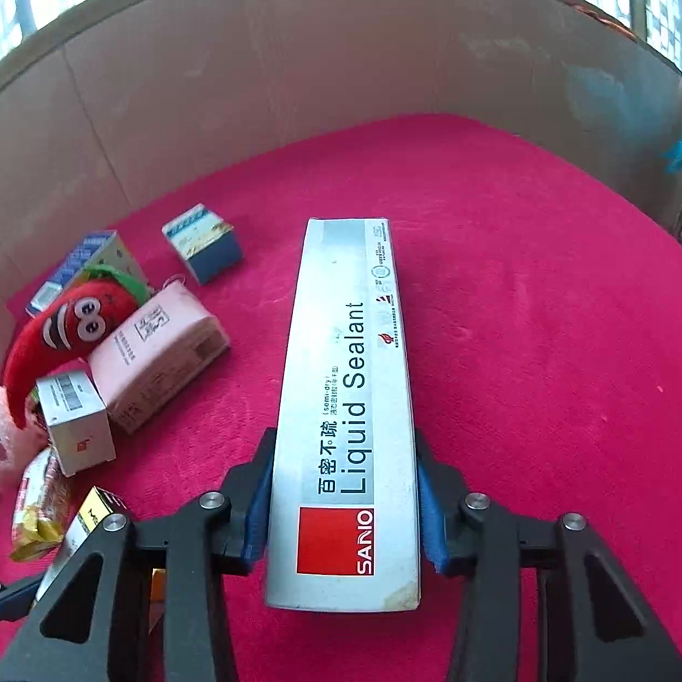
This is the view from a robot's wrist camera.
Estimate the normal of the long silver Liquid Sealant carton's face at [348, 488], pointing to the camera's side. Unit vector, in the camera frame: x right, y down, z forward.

[-0.06, -0.63, -0.77]

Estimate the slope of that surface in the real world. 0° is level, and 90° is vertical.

6°

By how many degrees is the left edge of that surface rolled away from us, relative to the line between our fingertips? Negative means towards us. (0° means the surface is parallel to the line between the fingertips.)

4

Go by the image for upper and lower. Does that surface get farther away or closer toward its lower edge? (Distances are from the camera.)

closer

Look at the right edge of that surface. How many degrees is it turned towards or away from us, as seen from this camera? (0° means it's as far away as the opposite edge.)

towards by 2°

